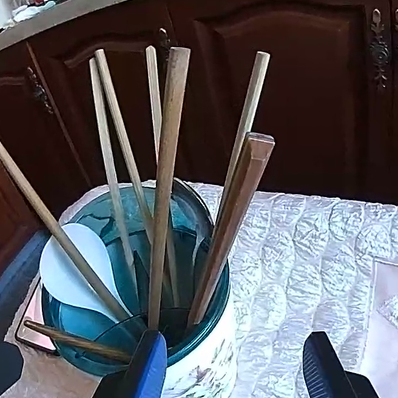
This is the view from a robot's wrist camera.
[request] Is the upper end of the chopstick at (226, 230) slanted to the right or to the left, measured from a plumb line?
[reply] right
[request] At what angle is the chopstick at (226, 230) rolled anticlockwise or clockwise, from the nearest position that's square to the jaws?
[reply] 17° clockwise
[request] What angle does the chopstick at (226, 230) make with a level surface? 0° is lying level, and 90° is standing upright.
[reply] 64°
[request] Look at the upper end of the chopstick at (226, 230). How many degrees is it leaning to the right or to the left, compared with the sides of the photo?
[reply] 19° right
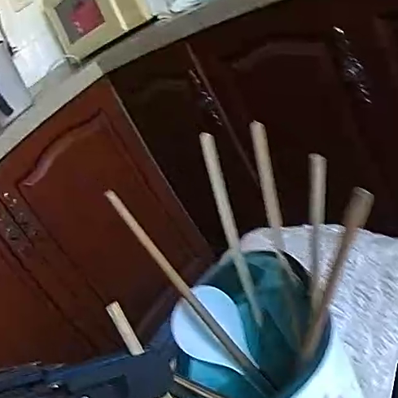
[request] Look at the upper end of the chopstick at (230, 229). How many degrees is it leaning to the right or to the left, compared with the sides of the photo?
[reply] 16° left
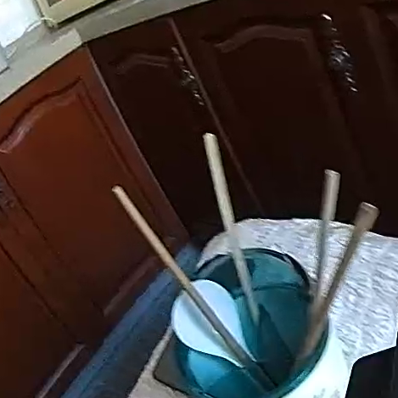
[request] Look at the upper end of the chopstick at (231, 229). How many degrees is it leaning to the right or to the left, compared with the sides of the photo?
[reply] 14° left
